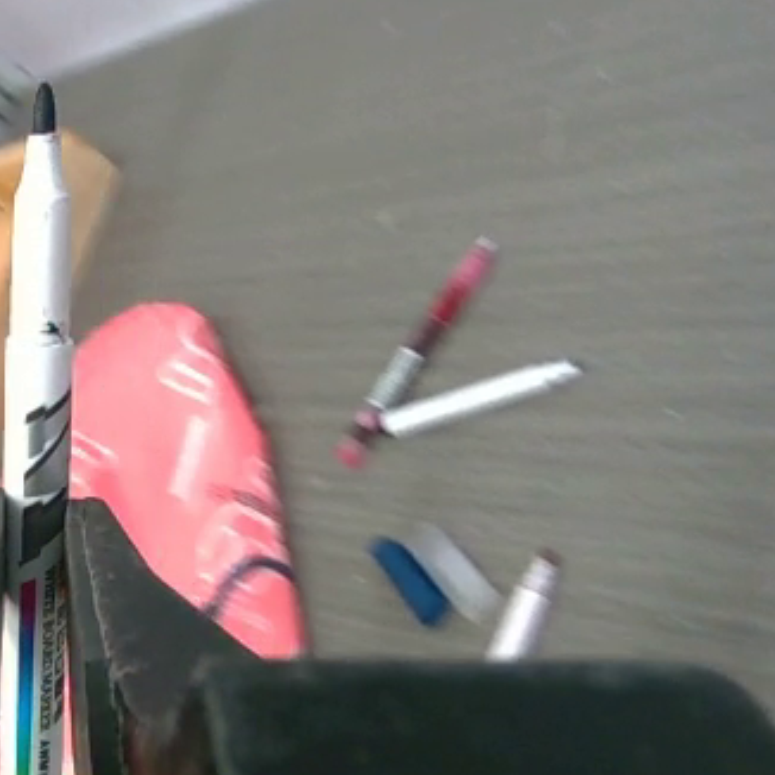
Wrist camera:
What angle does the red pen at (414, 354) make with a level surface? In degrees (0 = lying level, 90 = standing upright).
1 degree.
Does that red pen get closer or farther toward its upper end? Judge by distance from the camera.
Farther.
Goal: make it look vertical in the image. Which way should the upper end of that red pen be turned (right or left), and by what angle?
Turn it 35 degrees left.
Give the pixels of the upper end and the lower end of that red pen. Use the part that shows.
(492, 241) and (339, 460)
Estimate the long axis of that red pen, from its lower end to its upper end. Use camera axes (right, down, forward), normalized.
(0.54, -0.82, 0.21)
